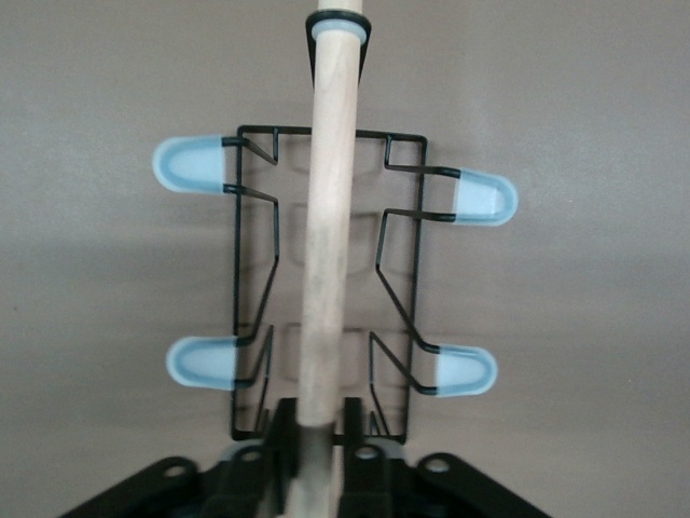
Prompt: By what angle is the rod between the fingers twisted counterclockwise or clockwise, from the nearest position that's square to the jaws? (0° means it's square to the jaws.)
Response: 5 degrees clockwise

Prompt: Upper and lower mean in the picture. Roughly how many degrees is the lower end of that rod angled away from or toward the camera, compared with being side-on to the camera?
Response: 7 degrees away from the camera

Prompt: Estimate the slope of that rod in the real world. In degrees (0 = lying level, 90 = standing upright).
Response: 2 degrees

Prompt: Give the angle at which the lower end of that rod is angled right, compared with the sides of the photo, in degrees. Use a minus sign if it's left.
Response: -3

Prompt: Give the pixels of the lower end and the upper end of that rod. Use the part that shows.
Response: column 312, row 517 and column 339, row 29

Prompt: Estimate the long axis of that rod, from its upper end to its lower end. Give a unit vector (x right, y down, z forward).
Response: [-0.06, 1.00, 0.06]

